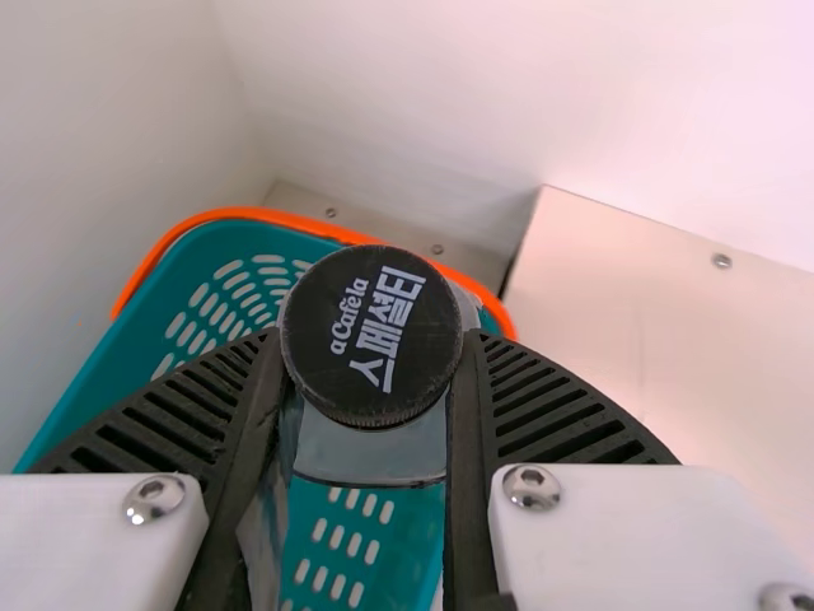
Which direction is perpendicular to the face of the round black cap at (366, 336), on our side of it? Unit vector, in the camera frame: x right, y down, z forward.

[0.02, -0.38, -0.92]

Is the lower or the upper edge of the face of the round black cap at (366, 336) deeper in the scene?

Upper.

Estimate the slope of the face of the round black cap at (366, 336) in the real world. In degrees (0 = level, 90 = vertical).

1°.

